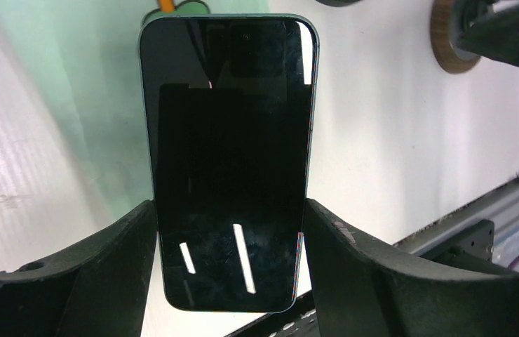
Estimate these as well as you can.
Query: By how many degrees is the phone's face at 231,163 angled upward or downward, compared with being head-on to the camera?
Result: downward by 17°
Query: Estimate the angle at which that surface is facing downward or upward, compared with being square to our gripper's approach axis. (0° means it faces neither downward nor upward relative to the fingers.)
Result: upward by 32°
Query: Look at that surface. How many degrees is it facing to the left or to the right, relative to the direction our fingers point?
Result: to the left by 1°
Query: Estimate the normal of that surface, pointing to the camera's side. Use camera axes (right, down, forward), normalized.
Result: [0.07, 0.31, -0.95]
